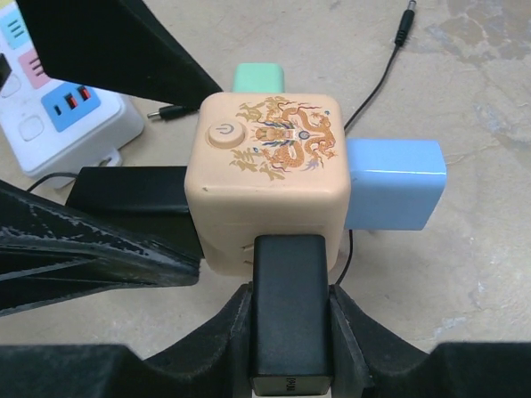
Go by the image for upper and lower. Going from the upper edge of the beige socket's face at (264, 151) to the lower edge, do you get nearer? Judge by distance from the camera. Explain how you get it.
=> Normal (right, down, forward): x=-0.04, y=-0.60, z=-0.80
Result: yes
